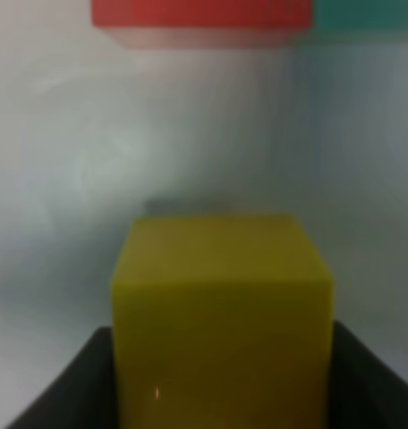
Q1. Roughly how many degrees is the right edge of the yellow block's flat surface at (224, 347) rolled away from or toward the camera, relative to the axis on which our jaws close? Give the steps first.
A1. Normal (right, down, forward): (0.05, 0.21, -0.98)
Line between the fingertips: (1.00, 0.01, 0.05)
Result: 0°

